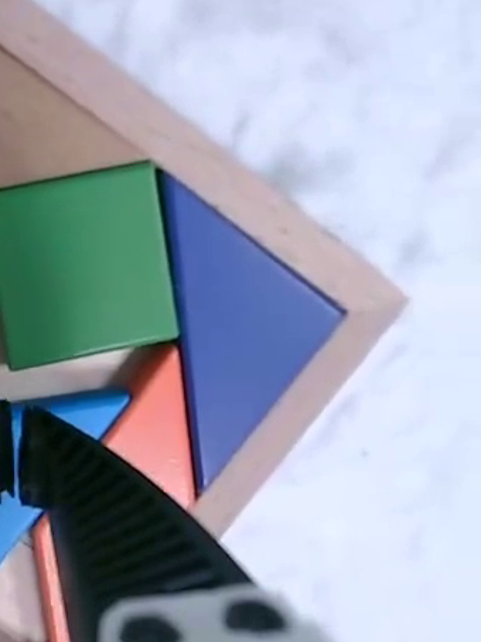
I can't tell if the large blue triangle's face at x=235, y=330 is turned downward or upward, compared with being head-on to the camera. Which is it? Downward
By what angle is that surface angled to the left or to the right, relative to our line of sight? 21° to the right
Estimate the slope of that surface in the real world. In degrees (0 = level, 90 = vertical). 1°
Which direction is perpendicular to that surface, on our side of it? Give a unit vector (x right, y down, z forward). [0.37, 0.15, -0.92]
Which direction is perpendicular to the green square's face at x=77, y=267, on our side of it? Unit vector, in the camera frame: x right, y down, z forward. [0.35, 0.14, -0.93]
